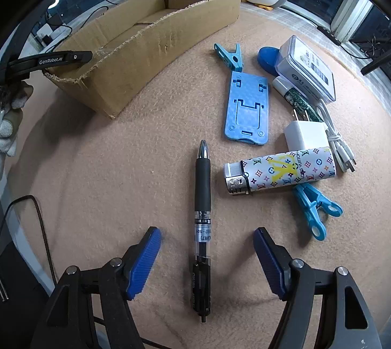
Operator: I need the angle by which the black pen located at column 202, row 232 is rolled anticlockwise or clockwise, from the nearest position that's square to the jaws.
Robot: 1 deg clockwise
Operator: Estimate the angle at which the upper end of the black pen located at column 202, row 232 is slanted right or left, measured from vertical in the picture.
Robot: 1 deg right
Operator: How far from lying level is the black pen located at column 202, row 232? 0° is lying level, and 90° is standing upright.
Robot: 1 deg
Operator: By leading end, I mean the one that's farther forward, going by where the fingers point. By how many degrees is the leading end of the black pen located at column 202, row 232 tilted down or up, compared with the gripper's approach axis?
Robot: 67 deg up
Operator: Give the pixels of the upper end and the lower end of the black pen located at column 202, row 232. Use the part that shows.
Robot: column 203, row 140 and column 201, row 322
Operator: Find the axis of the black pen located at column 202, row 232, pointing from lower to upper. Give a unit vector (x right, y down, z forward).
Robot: x=0.02, y=-0.98, z=0.20
